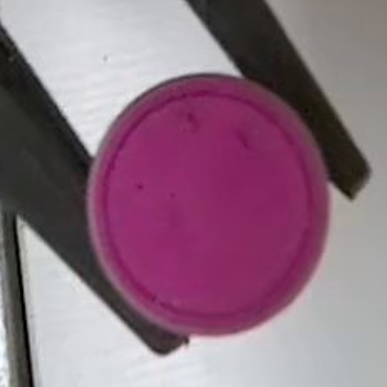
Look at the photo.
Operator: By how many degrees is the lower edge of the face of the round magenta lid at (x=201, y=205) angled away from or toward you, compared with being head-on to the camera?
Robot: 4 deg away
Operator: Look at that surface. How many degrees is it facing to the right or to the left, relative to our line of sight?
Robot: 2 deg left
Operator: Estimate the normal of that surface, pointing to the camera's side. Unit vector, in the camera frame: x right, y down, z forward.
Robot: [-0.04, 0.06, -1.00]
